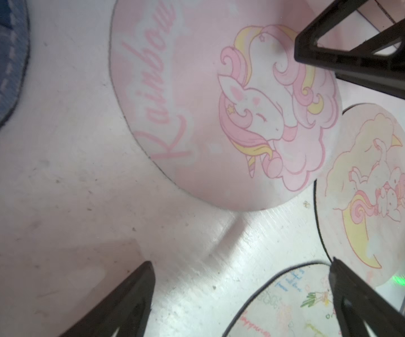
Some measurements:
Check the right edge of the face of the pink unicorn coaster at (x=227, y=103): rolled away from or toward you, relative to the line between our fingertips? away from me
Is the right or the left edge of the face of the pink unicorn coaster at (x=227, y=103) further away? the right edge
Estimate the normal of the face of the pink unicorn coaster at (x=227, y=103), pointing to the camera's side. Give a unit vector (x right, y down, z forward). (0.26, -0.04, -0.97)
